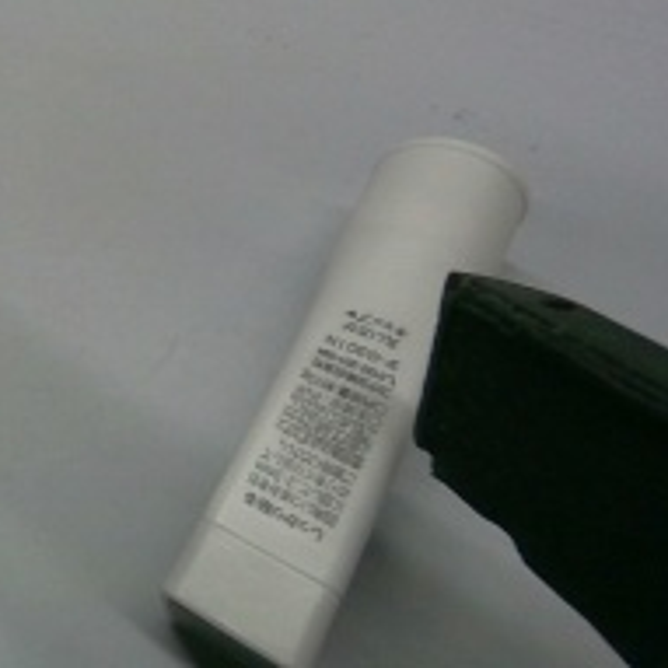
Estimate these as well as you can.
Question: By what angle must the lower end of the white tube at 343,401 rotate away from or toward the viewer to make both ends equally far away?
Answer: Turn it 28° away from the viewer

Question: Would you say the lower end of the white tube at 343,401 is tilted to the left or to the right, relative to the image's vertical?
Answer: To the left

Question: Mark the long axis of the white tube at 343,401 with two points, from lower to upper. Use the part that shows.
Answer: 226,658 and 458,141

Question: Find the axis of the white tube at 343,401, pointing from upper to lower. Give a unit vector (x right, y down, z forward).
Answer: (-0.36, 0.80, -0.49)

